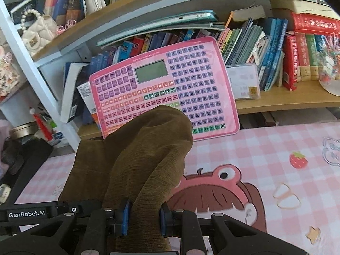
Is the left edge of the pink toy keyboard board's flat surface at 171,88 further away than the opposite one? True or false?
True
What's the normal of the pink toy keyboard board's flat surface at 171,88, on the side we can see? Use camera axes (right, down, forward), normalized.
x=-0.18, y=0.11, z=-0.98
